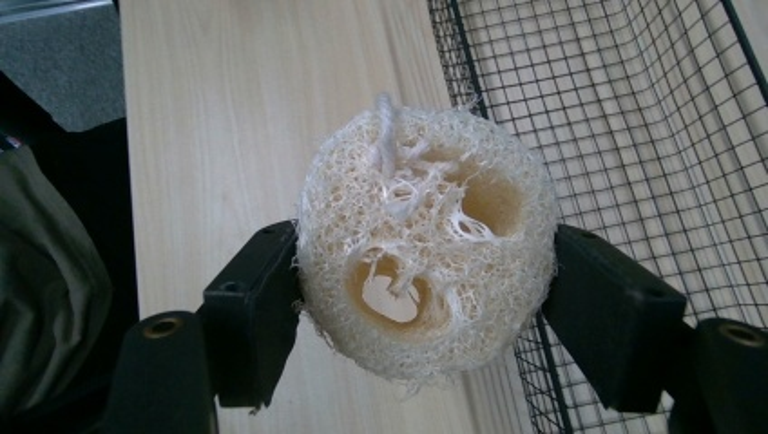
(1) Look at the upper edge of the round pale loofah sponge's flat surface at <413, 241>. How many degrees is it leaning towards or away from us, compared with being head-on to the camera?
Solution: Towards us by 4°.
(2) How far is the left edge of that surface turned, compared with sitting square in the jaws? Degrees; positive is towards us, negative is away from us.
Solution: 1
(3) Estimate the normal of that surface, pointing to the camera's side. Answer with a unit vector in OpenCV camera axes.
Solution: x=0.03, y=0.01, z=-1.00
